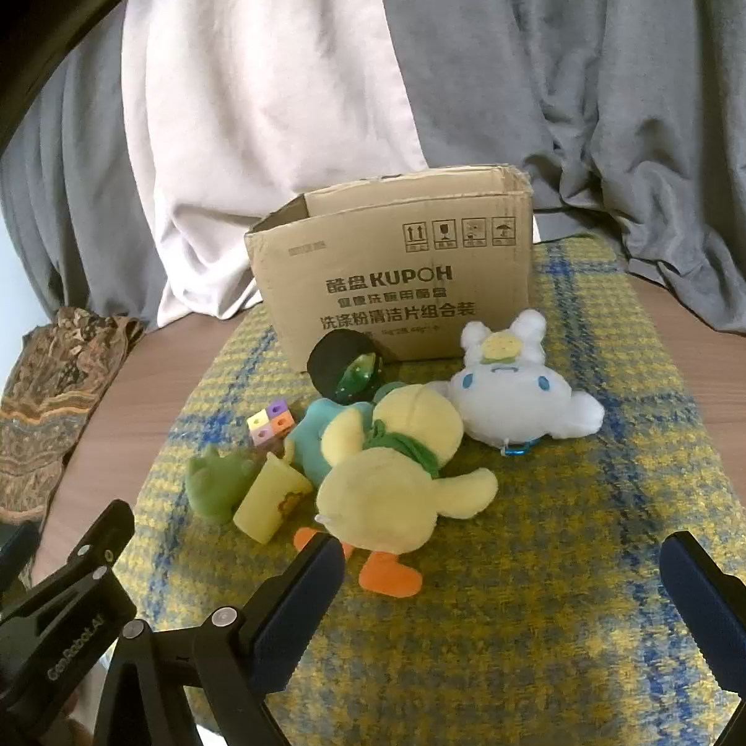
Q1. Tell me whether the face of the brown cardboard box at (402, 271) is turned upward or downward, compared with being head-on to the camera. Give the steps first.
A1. Normal (right, down, forward): (-0.17, 0.66, -0.73)
Result: down

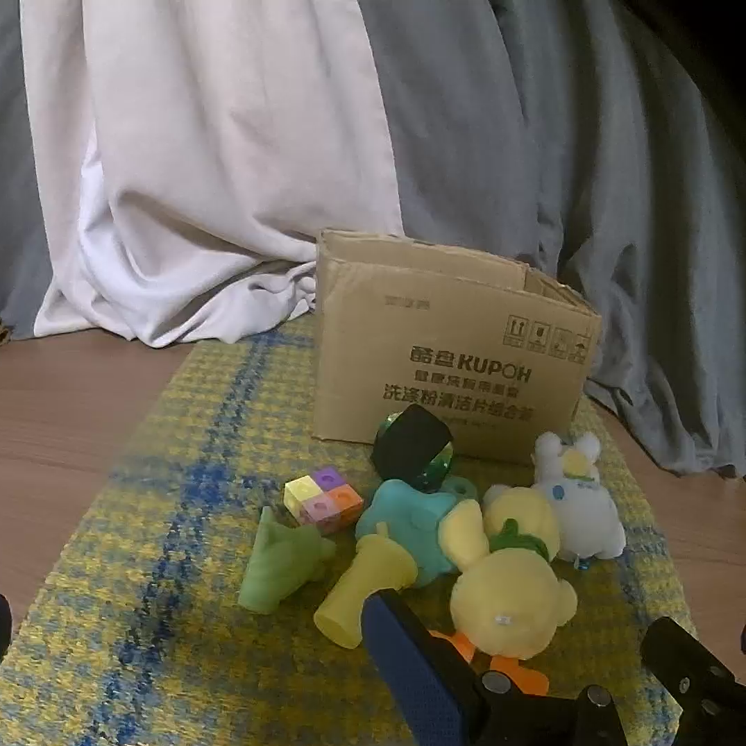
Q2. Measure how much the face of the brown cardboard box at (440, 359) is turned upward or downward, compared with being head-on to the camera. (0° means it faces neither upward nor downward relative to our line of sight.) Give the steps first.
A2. Normal (right, down, forward): (0.08, 0.48, -0.87)
Result: 28 deg down

